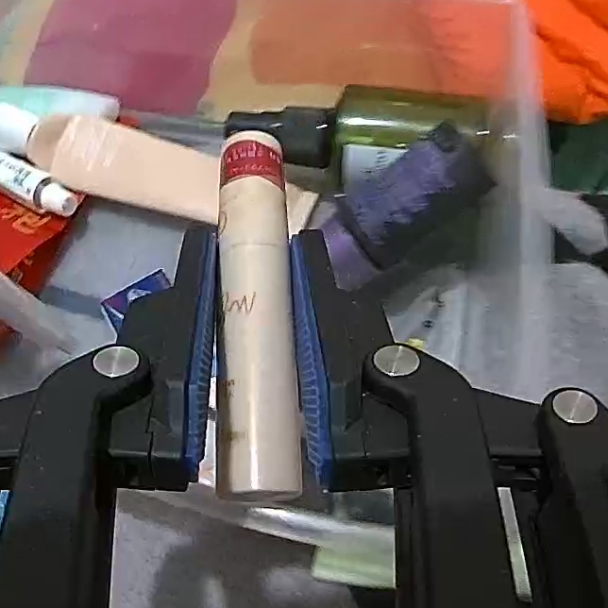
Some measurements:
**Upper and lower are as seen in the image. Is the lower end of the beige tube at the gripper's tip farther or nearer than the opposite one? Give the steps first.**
Ends: lower (258, 501); upper (253, 131)
Axis, upper to lower (right, down, forward): (0.06, 0.92, -0.39)
Result: Nearer

